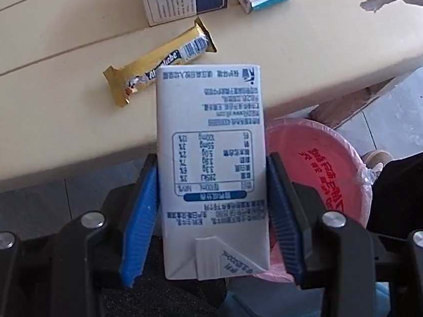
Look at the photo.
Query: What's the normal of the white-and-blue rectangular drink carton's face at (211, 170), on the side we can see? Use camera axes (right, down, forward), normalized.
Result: (0.06, 0.00, -1.00)
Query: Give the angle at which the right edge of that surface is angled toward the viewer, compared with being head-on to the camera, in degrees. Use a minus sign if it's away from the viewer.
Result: -4
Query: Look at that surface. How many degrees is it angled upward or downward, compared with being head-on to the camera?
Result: Downward by 2°.
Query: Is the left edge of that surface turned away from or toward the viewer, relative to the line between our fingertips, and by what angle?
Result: Toward the viewer by 3°.
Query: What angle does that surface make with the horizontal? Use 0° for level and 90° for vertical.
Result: 10°.
